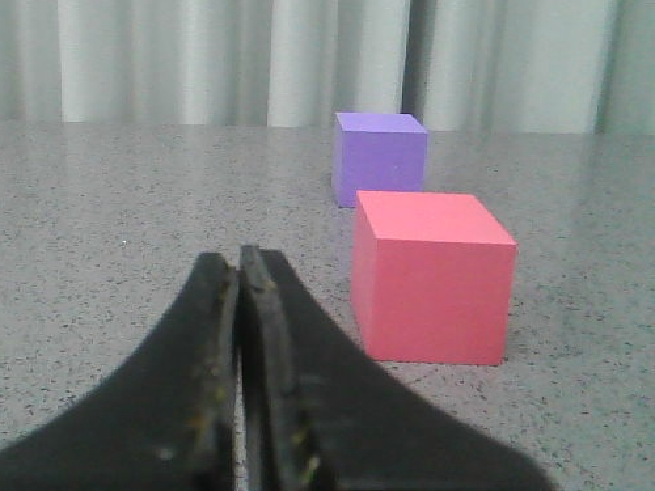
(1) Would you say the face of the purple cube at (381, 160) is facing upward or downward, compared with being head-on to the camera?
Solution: down
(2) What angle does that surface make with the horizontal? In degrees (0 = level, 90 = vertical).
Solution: 89 degrees
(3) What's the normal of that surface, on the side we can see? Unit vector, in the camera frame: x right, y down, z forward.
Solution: (0.07, 0.44, -0.90)
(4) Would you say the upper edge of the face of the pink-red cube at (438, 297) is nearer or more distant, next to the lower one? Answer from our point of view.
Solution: nearer
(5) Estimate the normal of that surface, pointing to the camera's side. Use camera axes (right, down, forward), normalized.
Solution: (0.05, 0.43, -0.90)
